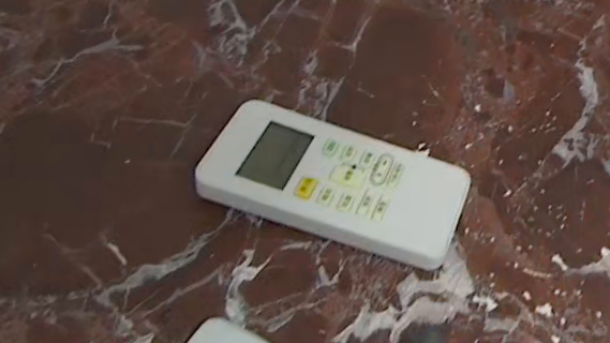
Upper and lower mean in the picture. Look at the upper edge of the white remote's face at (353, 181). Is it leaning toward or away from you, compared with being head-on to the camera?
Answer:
away
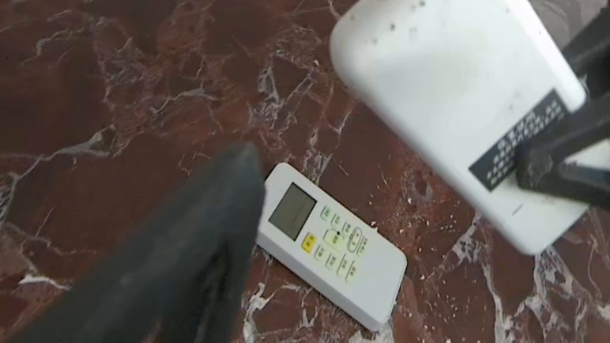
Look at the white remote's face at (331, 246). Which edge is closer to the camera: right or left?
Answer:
left
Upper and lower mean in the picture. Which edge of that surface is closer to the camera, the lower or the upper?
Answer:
lower
